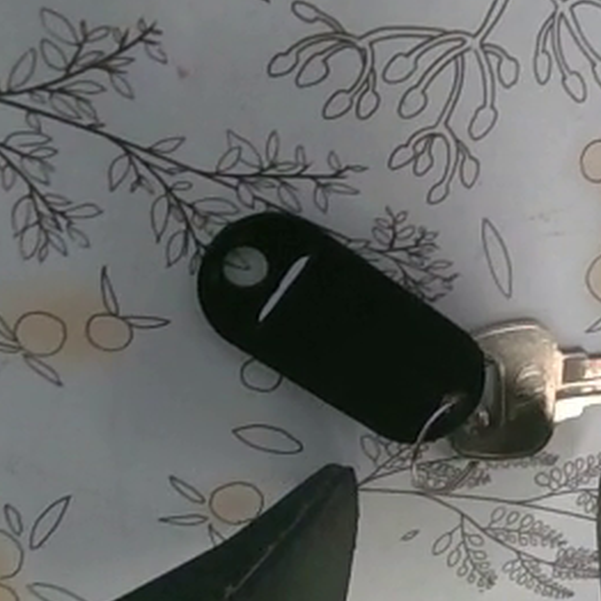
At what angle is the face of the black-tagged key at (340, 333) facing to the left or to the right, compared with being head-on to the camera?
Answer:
6° to the right
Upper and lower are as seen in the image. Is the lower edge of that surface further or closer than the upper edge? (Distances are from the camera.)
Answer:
Further
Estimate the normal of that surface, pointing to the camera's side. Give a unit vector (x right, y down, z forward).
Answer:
x=0.05, y=0.24, z=-0.97
